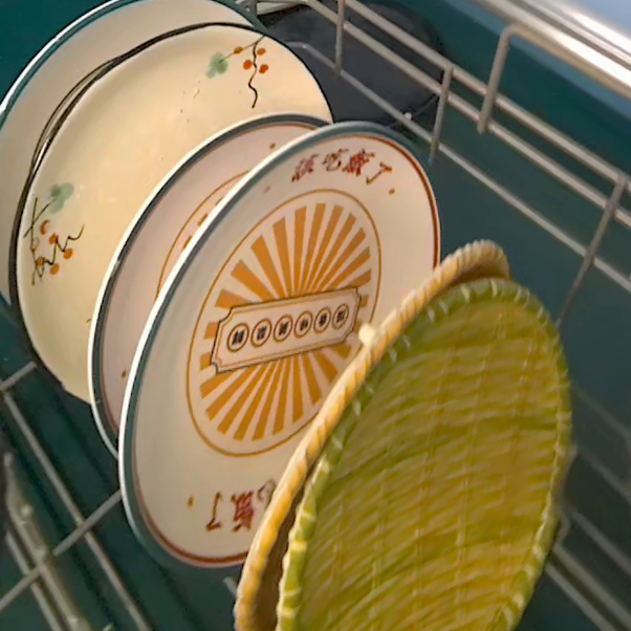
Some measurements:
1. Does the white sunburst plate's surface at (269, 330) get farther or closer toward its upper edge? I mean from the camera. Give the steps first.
Normal (right, down, forward): x=0.70, y=0.41, z=-0.59
Result: closer
